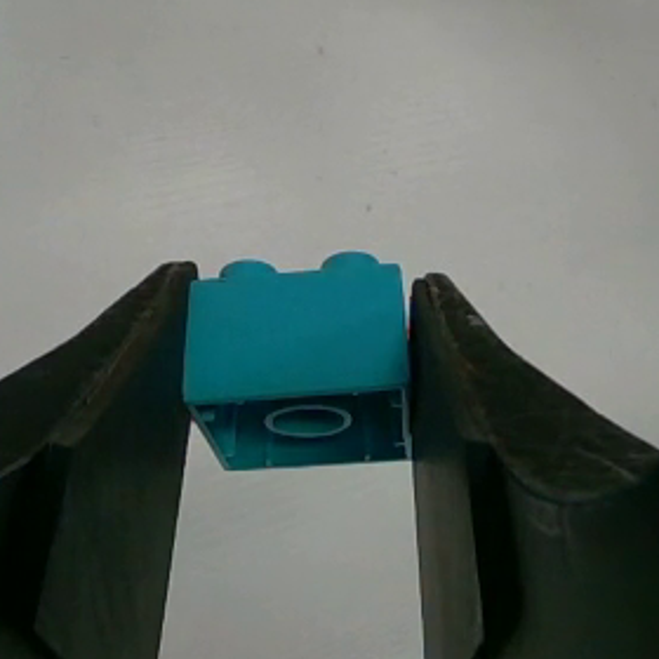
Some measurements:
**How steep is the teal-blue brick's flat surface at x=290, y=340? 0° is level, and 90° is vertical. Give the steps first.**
Normal (right, down, forward): [-0.06, -0.38, -0.92]
Up: [0.47, 0.03, -0.88]
Result: 39 degrees

